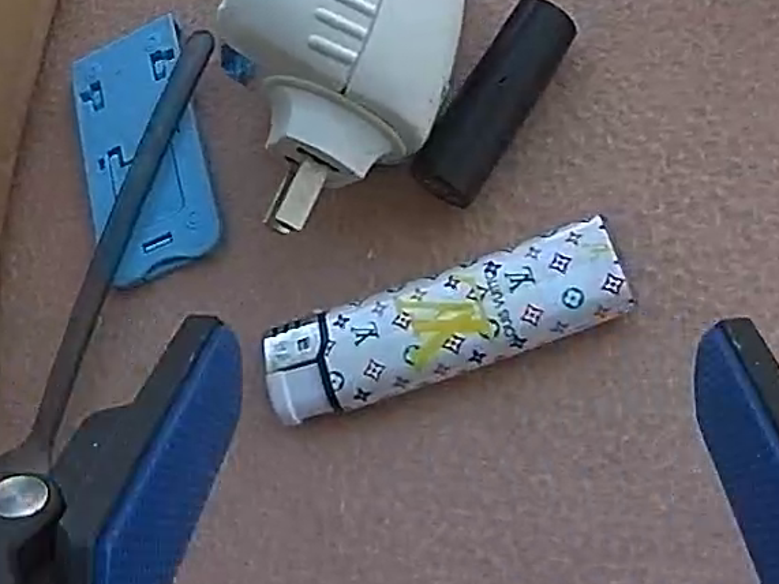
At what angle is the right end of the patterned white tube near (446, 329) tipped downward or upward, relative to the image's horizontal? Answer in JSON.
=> {"direction": "up", "degrees": 19}
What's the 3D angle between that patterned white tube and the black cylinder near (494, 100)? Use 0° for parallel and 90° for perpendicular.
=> 43 degrees.
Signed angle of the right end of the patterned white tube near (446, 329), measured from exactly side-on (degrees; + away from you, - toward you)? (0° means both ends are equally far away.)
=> -9
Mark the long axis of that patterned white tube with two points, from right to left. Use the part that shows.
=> (623, 264) and (266, 387)
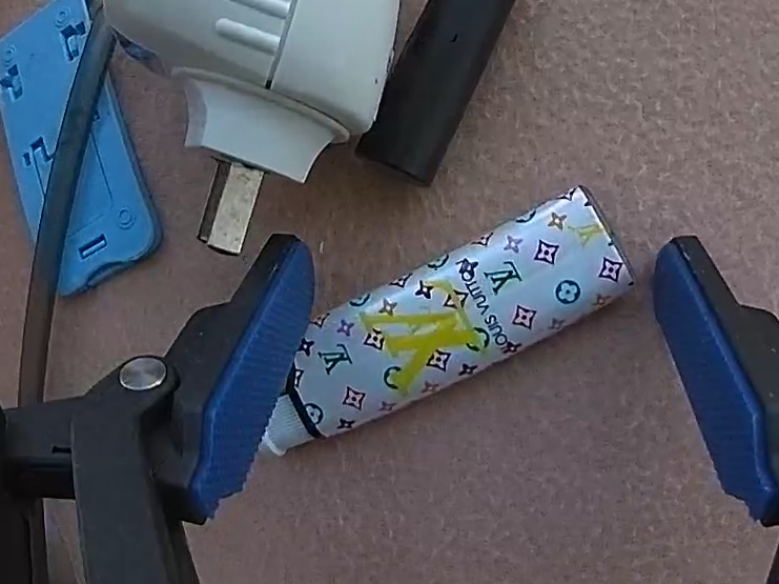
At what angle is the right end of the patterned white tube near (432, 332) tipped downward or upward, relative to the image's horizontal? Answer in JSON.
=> {"direction": "up", "degrees": 29}
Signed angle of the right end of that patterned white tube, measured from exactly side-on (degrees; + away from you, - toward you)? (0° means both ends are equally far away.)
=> -9
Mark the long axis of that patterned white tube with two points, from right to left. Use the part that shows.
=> (609, 228) and (251, 423)
